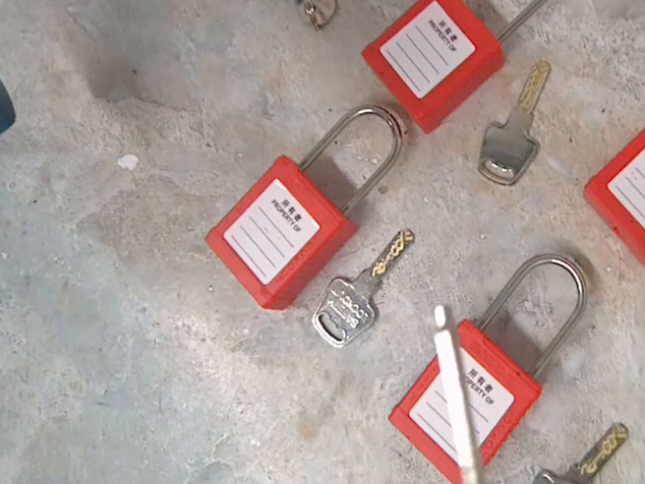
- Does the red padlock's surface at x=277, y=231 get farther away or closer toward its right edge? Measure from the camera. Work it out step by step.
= Normal (right, down, forward): [-0.34, -0.13, -0.93]
Result: Closer.
